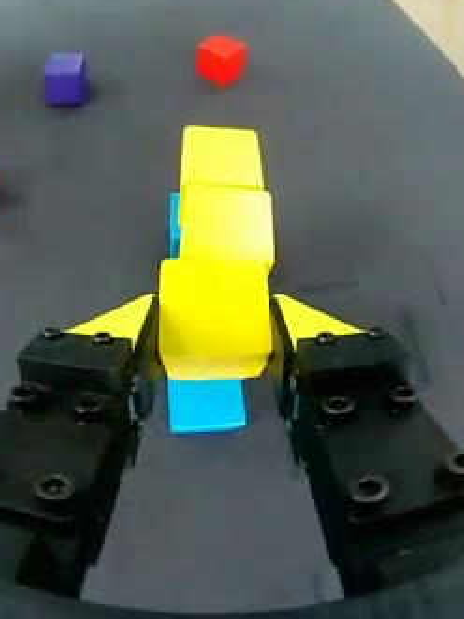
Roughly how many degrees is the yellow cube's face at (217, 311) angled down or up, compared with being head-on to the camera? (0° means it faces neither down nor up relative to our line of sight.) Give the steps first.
Normal (right, down, forward): (0.07, -0.43, -0.90)
Result: up by 25 degrees
